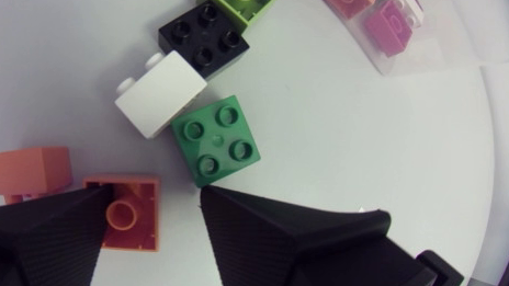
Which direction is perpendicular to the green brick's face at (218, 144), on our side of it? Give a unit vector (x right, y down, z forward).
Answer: [0.35, -0.01, -0.94]
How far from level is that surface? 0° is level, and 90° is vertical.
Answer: 1°
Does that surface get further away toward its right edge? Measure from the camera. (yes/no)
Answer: Yes
